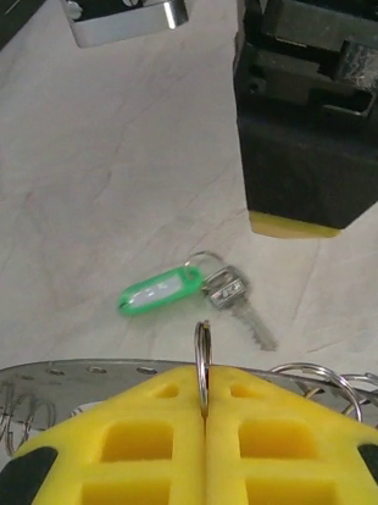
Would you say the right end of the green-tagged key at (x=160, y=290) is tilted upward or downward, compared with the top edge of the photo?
upward

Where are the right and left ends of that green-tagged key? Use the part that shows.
(x=202, y=273) and (x=118, y=307)

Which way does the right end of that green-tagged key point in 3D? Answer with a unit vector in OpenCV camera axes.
[0.93, -0.36, 0.08]

